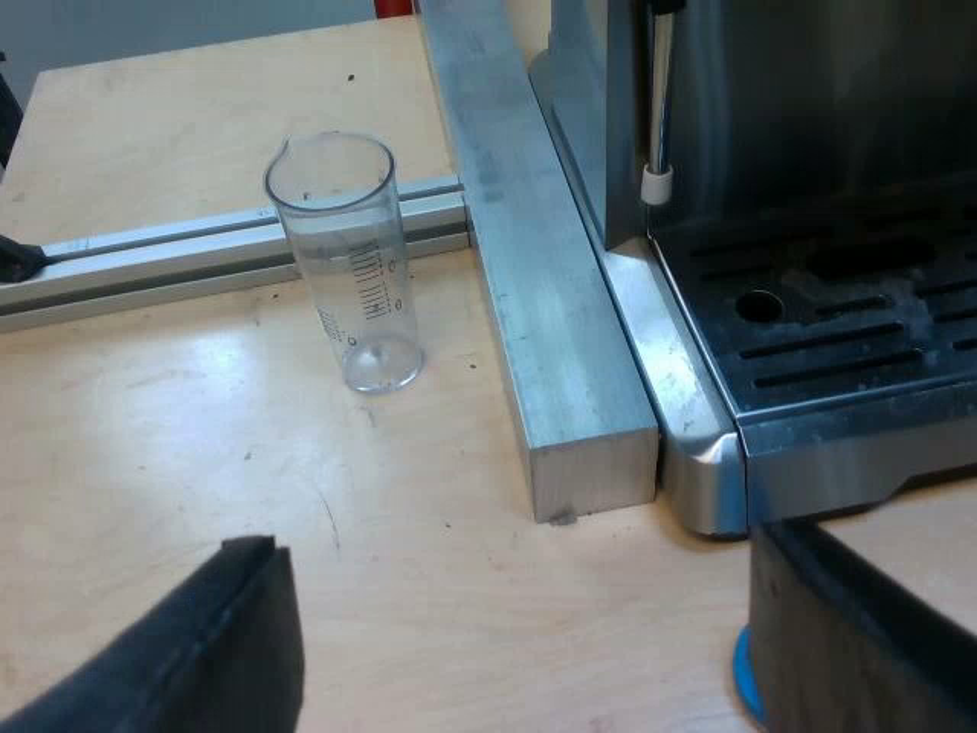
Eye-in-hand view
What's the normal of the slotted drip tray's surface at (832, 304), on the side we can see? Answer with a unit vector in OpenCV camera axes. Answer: (-0.08, -0.68, -0.73)
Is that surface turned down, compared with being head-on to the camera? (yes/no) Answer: No
